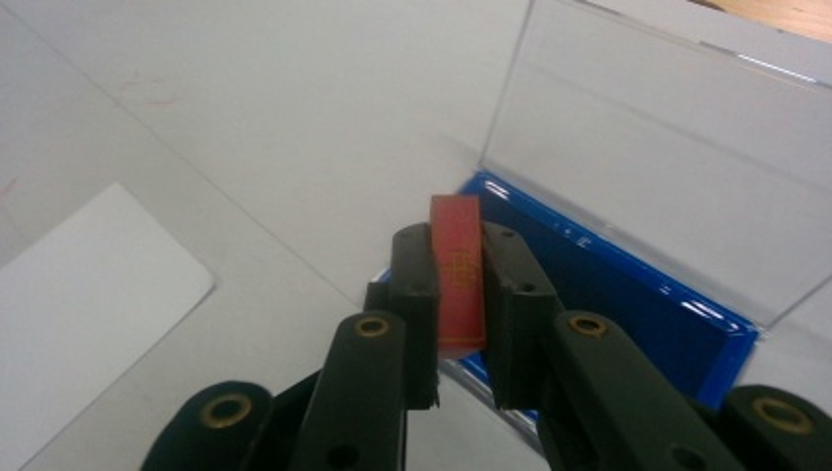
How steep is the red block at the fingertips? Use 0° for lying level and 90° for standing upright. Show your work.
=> Ends: upper (453,195); lower (465,355)
Axis, lower to upper (right, down, forward): [-0.03, -0.90, 0.44]
Up: [-0.09, -0.49, -0.87]
Result: 4°.
